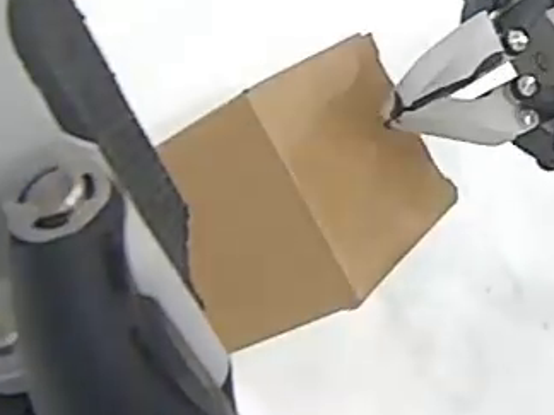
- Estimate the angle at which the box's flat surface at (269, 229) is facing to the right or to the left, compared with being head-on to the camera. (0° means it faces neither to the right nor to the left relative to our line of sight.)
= 31 deg left
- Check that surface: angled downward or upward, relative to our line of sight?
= Down
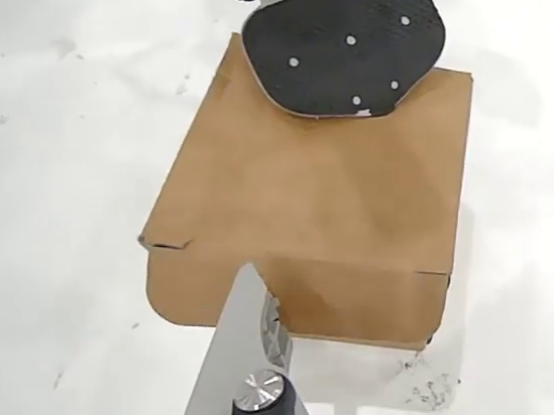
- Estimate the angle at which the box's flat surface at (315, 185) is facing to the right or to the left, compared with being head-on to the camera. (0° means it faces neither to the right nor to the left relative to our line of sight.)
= 9 deg left
